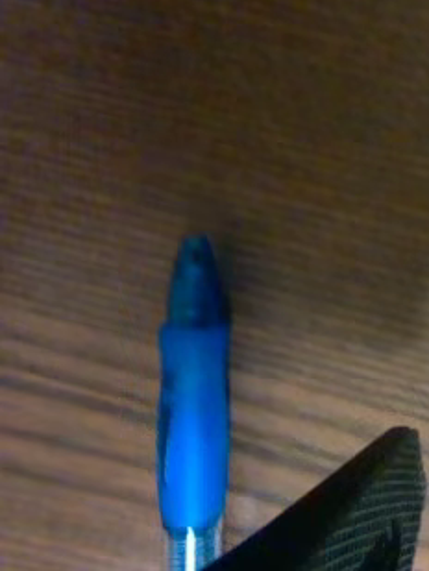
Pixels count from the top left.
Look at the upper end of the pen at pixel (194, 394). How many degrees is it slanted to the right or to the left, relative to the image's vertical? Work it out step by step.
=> Ends: upper (196, 235); lower (192, 570)
Result: 1° right.
